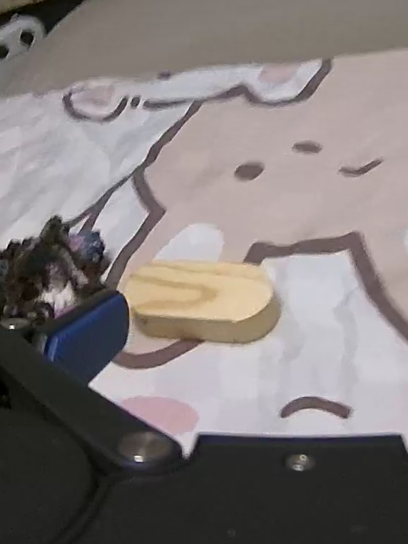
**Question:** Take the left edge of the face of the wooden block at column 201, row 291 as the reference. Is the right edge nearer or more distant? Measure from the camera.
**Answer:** Nearer.

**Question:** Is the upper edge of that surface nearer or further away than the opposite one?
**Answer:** Further away.

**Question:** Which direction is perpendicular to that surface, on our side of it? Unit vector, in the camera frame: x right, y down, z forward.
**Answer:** x=-0.22, y=-0.65, z=-0.73

